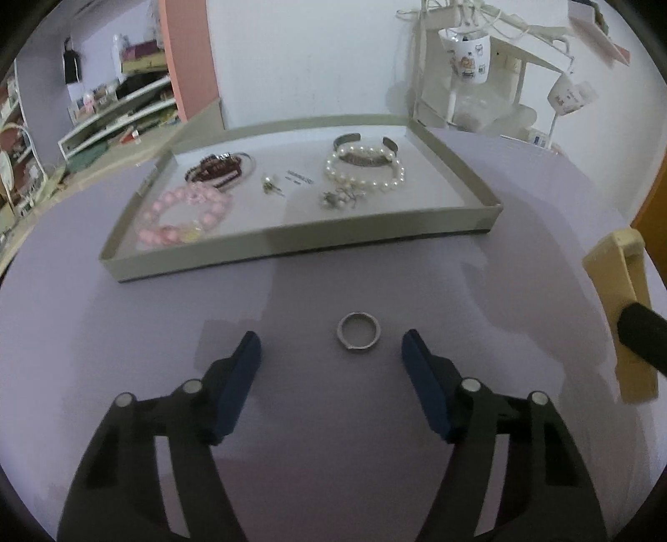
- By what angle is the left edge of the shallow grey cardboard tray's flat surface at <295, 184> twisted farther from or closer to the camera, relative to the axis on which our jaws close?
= Farther by 1°
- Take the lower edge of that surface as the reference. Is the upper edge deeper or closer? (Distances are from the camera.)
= Deeper
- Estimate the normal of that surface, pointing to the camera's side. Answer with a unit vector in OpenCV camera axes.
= [0.00, -0.60, -0.80]
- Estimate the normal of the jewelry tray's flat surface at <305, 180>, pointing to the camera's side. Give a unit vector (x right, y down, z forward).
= [0.01, -0.59, -0.81]
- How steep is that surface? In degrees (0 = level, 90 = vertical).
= 2°
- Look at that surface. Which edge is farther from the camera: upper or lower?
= Upper
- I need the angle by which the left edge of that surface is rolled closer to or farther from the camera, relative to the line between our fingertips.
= 0°
